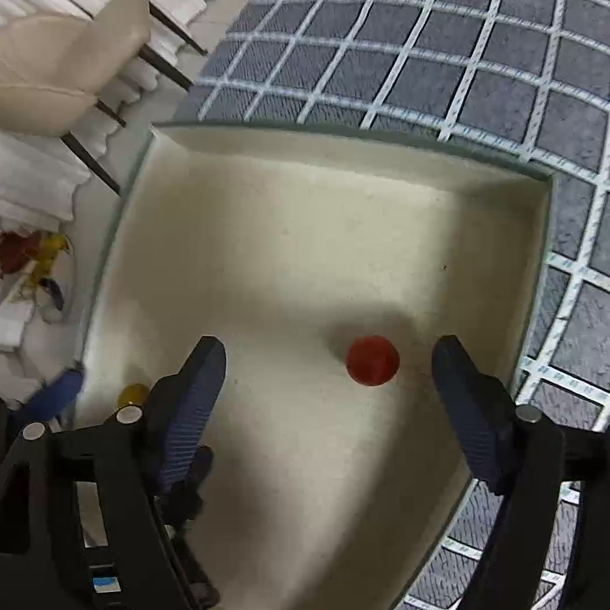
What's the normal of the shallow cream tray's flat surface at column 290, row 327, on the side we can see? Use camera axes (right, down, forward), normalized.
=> [-0.42, -0.10, -0.90]
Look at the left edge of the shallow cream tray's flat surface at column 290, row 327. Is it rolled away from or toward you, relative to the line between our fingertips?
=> Away
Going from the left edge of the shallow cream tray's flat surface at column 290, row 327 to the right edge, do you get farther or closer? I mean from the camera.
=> Closer
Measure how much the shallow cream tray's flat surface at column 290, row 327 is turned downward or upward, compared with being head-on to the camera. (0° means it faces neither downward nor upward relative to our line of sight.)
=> 3 degrees up
